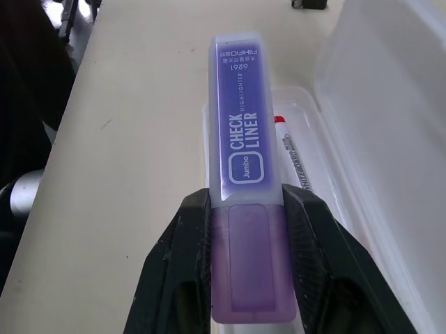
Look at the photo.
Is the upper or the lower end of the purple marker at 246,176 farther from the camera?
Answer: The upper end.
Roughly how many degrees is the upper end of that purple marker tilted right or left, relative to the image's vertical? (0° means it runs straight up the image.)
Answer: Left by 4 degrees.
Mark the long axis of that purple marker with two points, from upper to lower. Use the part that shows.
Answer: 237,34 and 254,323
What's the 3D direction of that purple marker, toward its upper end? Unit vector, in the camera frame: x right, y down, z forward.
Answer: [-0.03, -0.93, 0.37]
